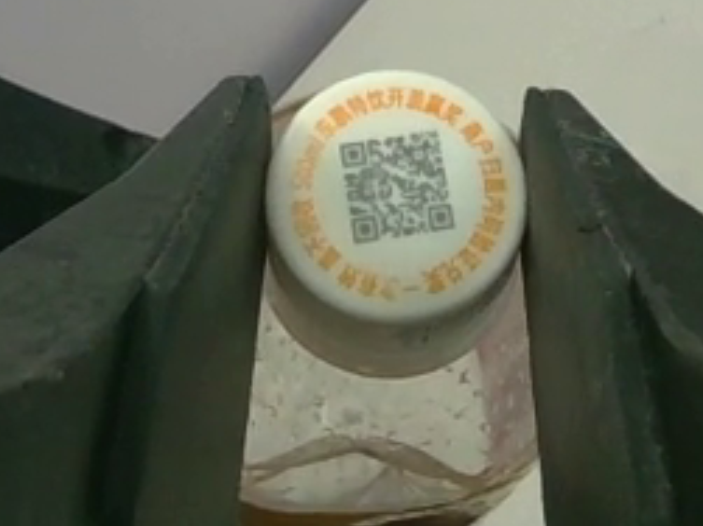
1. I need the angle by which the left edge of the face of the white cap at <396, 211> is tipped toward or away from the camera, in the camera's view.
away from the camera by 1 deg
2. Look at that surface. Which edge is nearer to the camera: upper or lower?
the lower edge
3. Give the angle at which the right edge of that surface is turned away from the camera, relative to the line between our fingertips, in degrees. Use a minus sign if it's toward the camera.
0
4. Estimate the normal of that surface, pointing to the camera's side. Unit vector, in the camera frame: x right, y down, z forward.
[-0.05, -0.30, -0.95]
